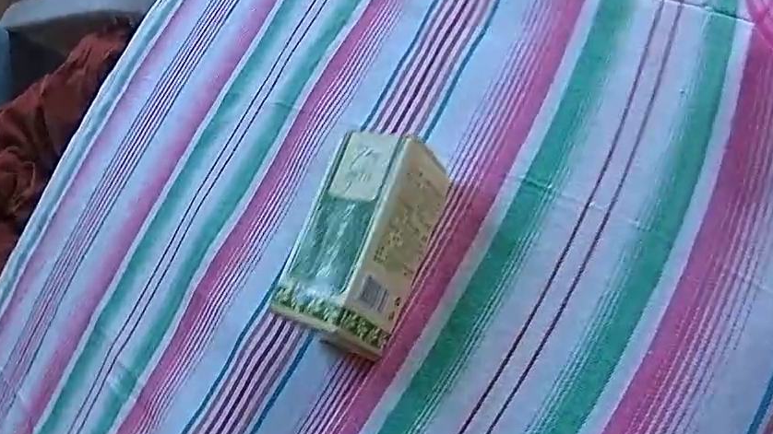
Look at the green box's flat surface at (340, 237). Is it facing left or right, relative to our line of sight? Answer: Left
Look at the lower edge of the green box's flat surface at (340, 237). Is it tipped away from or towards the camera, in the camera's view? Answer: Towards
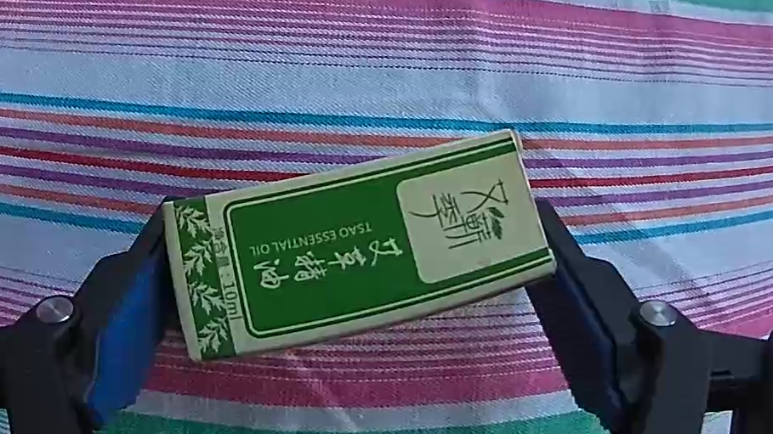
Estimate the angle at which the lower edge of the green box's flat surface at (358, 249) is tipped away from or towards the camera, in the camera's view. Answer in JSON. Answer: {"direction": "towards", "degrees": 7}
